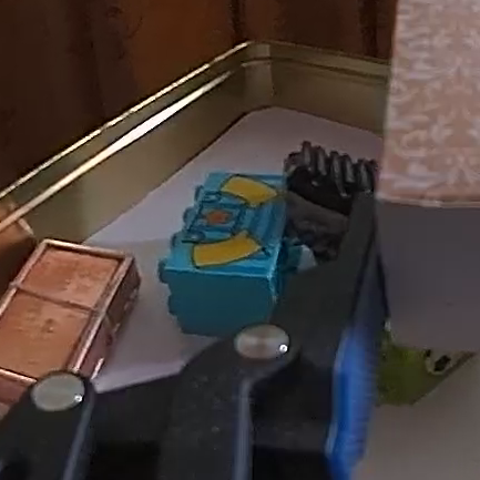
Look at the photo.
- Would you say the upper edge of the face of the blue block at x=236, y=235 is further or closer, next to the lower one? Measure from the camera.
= Further.
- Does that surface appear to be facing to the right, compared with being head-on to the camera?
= No.
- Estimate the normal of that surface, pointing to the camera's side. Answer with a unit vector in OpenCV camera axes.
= (-0.13, -0.78, -0.61)
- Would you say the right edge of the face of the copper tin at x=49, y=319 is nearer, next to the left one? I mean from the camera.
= Yes.
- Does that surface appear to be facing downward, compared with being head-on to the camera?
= No.
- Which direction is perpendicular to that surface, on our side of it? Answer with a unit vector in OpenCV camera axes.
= (-0.08, -0.79, -0.61)
